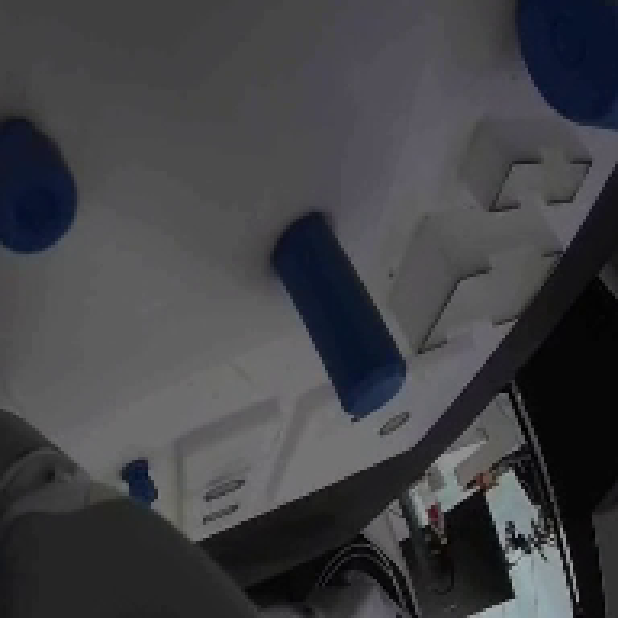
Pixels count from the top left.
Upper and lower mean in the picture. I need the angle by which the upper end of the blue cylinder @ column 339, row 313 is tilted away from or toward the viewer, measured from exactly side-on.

Away by 23°

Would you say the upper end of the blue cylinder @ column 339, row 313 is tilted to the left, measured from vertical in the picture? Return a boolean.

True

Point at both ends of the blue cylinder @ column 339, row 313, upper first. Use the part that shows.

column 285, row 228 and column 387, row 404

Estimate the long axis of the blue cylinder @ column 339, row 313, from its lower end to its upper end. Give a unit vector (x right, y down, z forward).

(-0.53, -0.74, 0.42)

